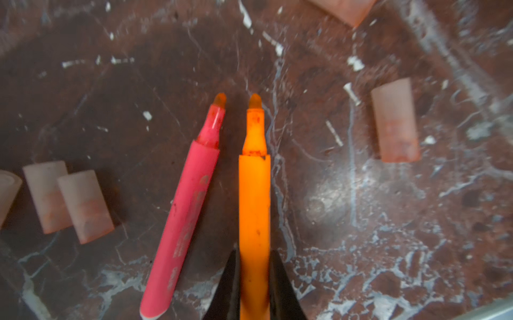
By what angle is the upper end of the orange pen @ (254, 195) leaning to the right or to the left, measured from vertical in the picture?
0°
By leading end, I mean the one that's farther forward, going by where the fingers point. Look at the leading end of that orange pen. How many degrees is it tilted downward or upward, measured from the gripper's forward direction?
Up by 62°
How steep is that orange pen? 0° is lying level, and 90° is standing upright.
6°
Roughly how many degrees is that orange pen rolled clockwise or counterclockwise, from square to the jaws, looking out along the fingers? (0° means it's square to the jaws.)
0°
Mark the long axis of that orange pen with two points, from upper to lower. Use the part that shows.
(254, 94) and (254, 319)
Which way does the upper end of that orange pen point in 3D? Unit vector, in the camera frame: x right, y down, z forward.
[0.00, -1.00, 0.02]
